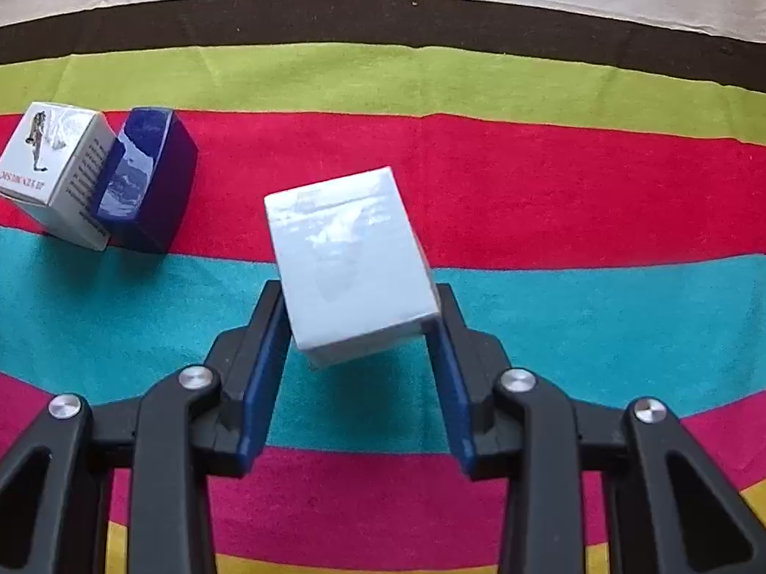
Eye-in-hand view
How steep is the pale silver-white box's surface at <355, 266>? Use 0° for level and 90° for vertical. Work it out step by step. Normal (right, down, forward): [0.02, -0.28, -0.96]
Up: [0.03, -0.28, -0.96]
Result: 1 degree.
